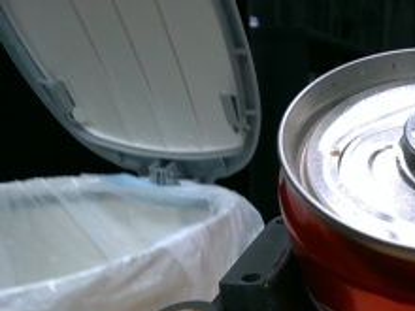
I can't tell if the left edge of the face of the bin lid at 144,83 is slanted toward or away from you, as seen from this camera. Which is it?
Away
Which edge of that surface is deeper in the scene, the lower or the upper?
Lower
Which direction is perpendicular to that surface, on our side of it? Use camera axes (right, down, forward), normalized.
(-0.53, 0.47, -0.71)
